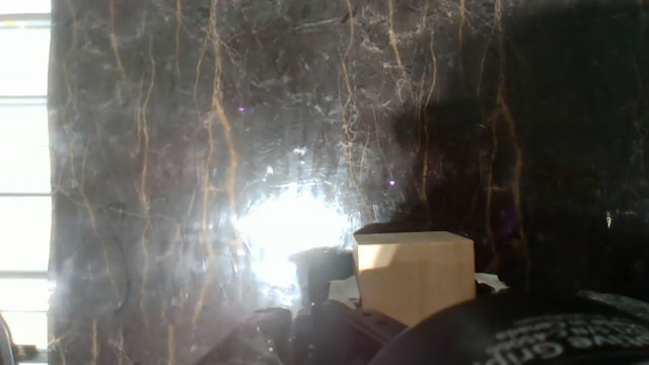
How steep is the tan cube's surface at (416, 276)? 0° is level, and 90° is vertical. 6 degrees.
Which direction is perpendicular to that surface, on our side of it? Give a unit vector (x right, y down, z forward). x=-0.02, y=-0.12, z=-0.99
